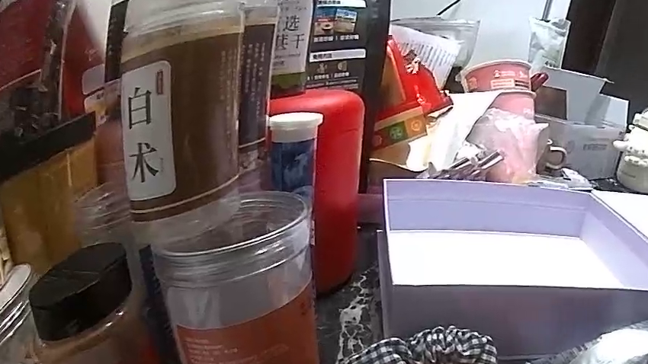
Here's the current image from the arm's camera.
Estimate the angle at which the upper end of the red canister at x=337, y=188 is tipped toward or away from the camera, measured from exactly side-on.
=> 15° toward the camera
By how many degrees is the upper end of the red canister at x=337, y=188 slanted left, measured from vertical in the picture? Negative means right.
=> -2
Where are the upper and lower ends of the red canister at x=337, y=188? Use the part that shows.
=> x=345, y=85 and x=337, y=291
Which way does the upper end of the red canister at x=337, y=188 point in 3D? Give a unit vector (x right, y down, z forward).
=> (-0.02, -0.97, -0.24)
